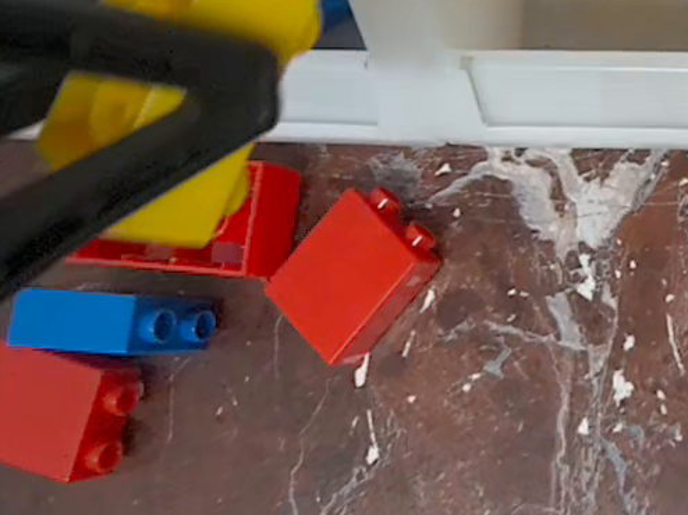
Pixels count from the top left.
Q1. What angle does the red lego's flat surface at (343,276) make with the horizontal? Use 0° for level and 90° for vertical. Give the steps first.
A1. Normal (right, down, forward): [-0.53, -0.07, -0.84]
Up: [-0.53, -0.07, -0.85]
Result: 0 degrees

